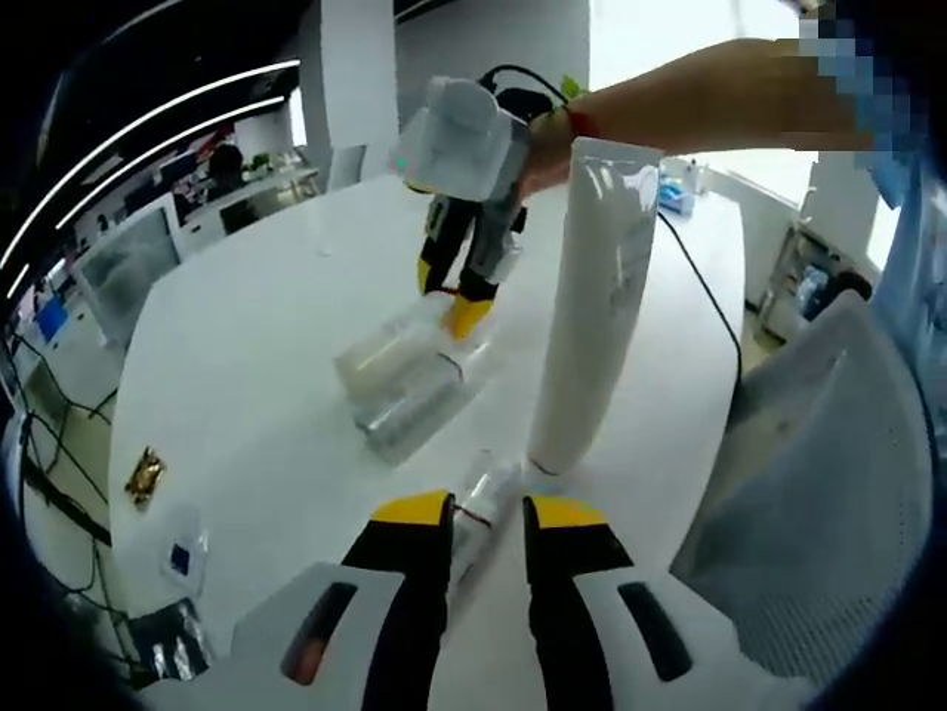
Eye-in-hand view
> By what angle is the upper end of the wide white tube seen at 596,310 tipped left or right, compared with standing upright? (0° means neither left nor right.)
2 degrees left
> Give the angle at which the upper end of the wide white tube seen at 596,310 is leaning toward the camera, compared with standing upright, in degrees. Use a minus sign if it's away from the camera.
-2
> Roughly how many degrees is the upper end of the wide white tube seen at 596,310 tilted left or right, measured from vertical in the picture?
12 degrees right
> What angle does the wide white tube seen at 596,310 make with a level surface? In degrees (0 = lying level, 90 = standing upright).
88 degrees
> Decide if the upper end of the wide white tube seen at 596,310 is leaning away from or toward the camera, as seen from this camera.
toward
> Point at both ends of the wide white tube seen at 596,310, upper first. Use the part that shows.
620,142 and 550,475
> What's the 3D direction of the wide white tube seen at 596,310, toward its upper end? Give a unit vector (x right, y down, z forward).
(-0.04, -0.76, -0.65)
